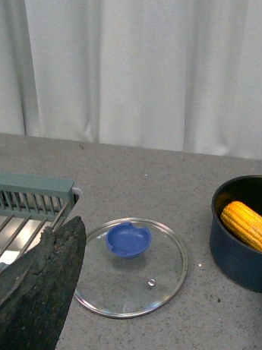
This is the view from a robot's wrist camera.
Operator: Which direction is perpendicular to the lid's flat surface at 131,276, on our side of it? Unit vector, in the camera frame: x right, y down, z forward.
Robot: (-0.04, -0.83, -0.56)
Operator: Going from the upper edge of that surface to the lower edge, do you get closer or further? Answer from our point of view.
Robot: Closer.
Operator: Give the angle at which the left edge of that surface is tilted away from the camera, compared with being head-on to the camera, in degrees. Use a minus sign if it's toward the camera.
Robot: 4
